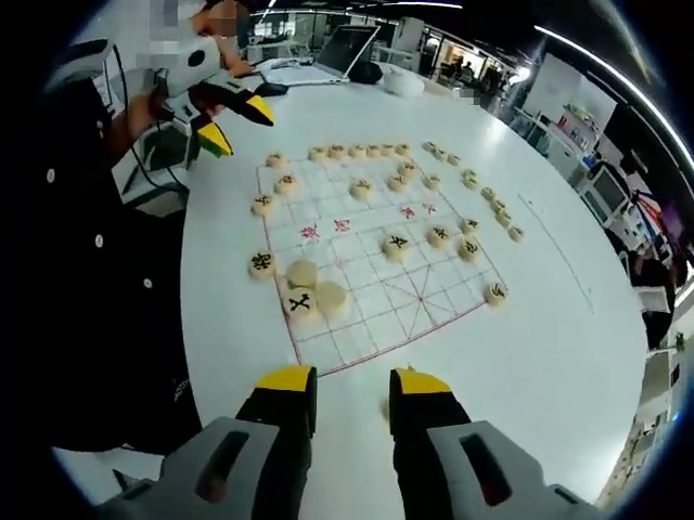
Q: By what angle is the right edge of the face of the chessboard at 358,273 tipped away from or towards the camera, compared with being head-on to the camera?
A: away by 11°
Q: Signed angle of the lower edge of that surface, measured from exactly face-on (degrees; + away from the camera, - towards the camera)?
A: -30
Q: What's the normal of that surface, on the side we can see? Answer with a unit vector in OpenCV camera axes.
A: (0.12, -0.54, -0.83)
